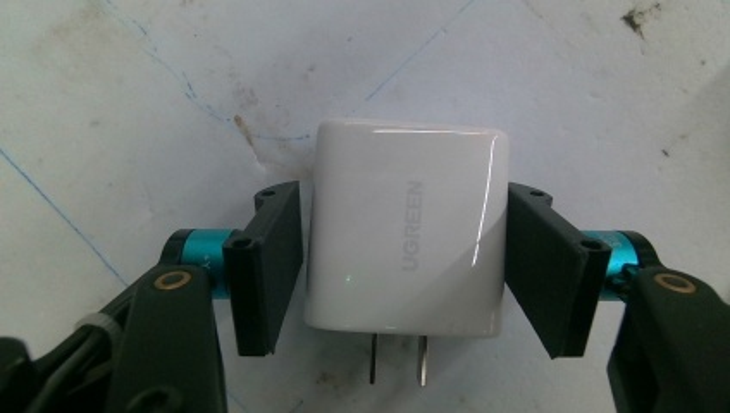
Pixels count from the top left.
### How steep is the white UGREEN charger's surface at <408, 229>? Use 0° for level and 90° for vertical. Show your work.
Normal (right, down, forward): [0.02, -0.02, -1.00]
Up: [0.02, -0.07, -1.00]
Result: 3°.

